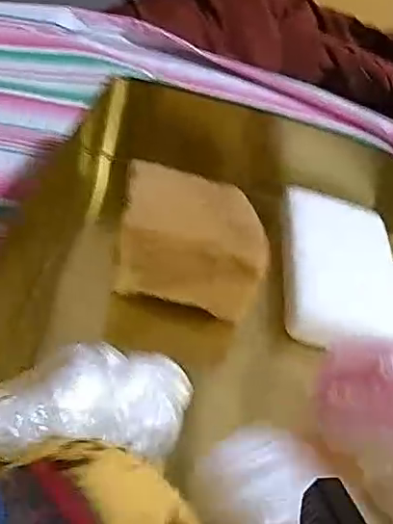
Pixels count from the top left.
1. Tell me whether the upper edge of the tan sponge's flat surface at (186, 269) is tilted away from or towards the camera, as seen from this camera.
towards
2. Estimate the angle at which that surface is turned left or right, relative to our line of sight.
1 degree right
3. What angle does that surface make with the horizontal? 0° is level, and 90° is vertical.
74 degrees
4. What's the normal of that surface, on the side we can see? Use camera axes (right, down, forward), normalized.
[0.03, 0.42, -0.91]
